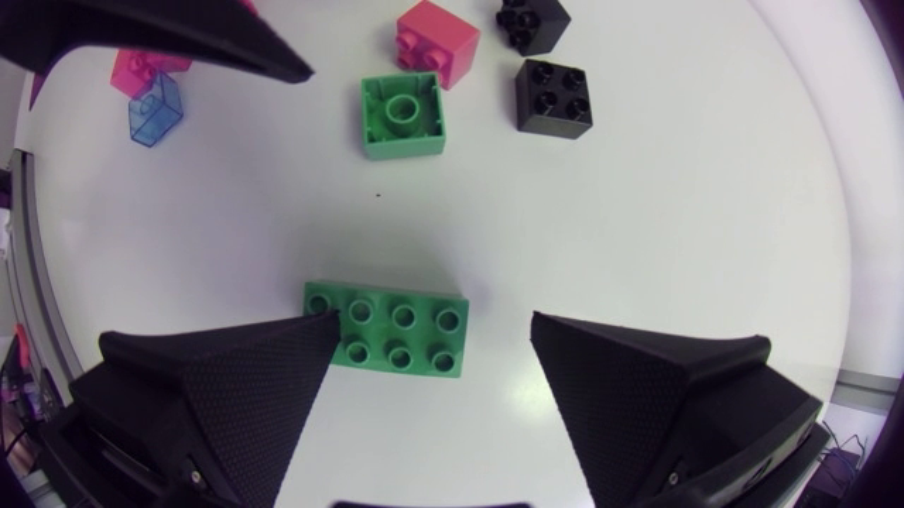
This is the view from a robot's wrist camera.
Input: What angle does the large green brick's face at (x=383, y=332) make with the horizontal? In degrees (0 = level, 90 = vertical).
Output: 1 degree
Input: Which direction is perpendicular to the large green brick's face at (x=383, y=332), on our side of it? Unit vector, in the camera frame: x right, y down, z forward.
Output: (0.08, -0.03, -1.00)
